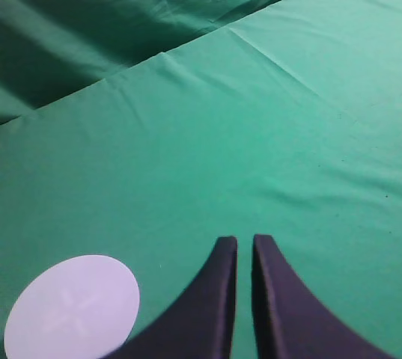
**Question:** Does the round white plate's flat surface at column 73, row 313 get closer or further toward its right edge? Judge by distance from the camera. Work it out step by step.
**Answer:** Normal (right, down, forward): x=-0.18, y=-0.66, z=-0.73
Result: Closer

